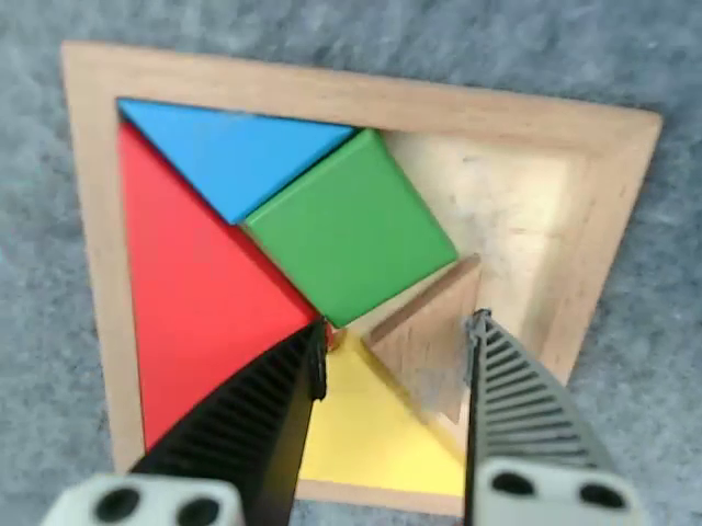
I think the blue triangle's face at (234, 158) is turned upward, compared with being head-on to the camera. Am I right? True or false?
False.
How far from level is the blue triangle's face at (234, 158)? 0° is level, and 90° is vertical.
2°.
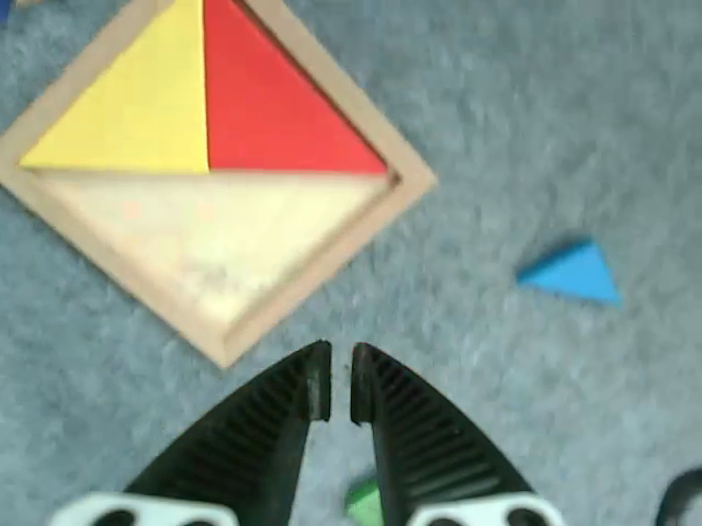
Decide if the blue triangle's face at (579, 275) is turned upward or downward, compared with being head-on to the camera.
Down.
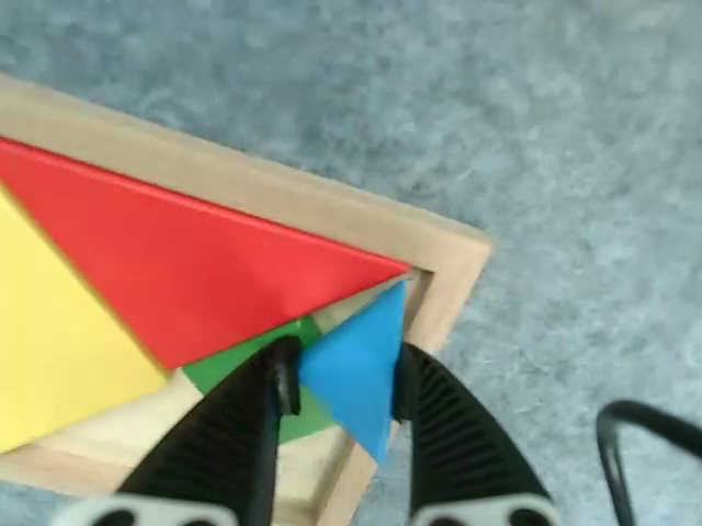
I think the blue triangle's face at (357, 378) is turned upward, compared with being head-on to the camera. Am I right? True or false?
False.
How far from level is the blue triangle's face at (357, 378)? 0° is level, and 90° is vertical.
17°.
